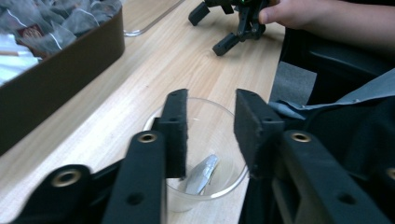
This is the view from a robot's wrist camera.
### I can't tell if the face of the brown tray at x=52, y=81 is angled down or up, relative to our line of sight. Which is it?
Down.

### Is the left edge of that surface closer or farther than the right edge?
Closer.

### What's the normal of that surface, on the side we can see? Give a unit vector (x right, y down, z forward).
[0.89, 0.45, -0.08]

